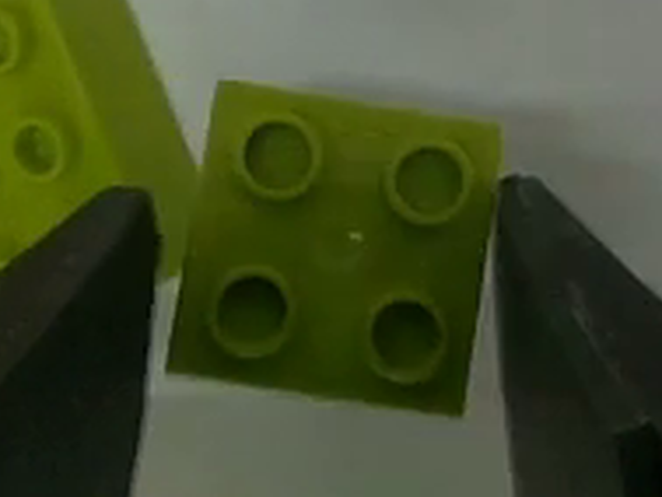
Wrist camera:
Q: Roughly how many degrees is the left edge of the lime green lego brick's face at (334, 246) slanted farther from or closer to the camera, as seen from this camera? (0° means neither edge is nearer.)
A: farther from the camera by 2 degrees
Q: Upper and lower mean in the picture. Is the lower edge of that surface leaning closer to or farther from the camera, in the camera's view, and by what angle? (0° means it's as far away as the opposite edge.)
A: farther from the camera by 3 degrees
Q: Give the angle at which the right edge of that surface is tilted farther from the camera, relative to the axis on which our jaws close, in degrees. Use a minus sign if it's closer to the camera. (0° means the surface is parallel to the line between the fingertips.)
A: 0
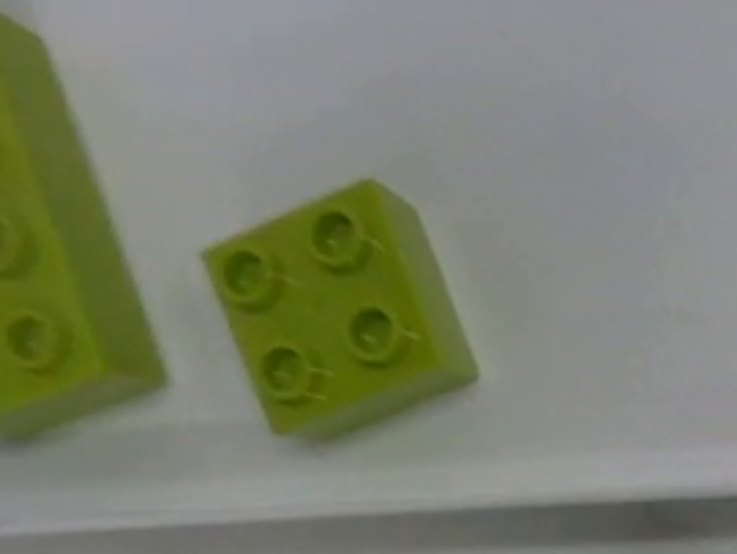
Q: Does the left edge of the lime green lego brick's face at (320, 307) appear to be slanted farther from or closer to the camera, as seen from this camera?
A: farther from the camera
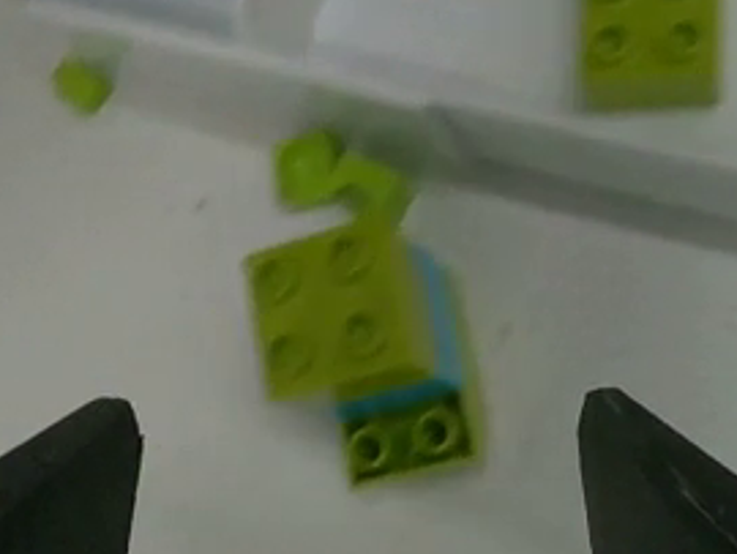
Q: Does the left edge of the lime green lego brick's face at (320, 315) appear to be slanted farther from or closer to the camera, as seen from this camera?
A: farther from the camera
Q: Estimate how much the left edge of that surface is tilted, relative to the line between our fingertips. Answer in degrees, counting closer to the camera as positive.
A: -16
